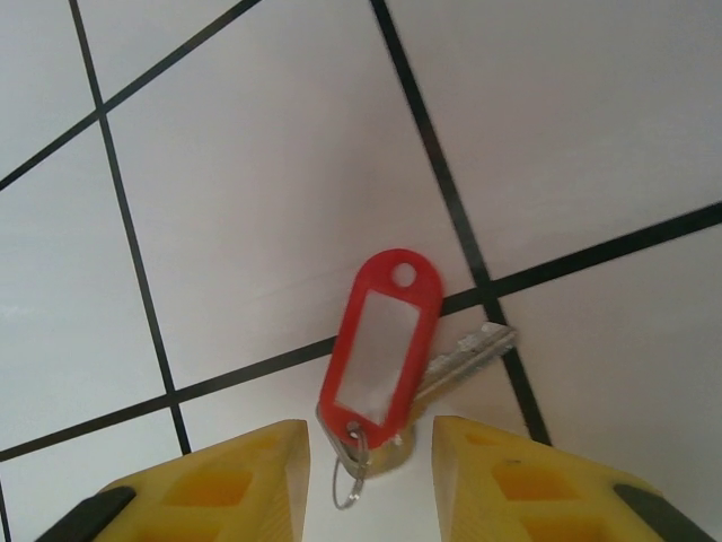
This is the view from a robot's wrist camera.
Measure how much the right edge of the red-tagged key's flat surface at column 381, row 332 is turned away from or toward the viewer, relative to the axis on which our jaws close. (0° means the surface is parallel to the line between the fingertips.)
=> 21 degrees toward the viewer.
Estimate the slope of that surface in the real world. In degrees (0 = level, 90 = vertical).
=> 2 degrees.
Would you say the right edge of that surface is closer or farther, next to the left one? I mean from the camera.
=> Closer.
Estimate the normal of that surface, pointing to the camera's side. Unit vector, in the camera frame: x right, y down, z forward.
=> x=-0.37, y=0.00, z=-0.93
